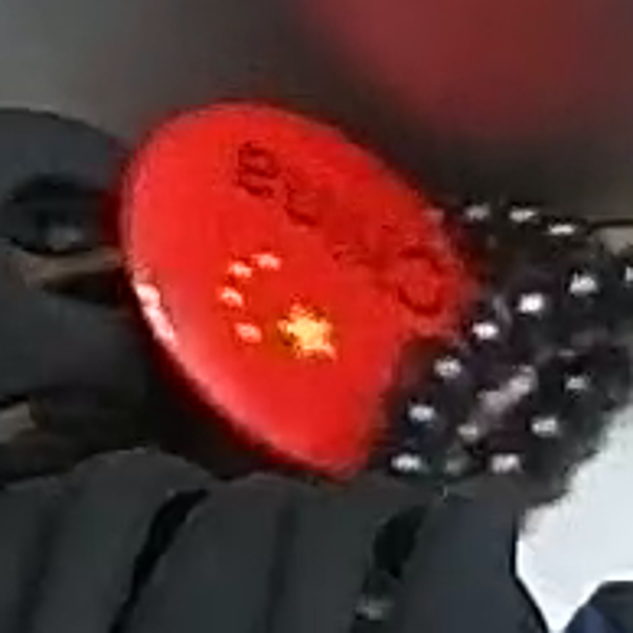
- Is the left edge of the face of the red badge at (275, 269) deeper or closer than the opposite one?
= closer
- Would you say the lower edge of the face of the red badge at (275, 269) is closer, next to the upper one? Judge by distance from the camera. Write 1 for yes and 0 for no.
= 1
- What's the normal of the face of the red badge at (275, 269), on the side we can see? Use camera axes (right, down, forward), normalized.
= [0.64, -0.50, -0.58]
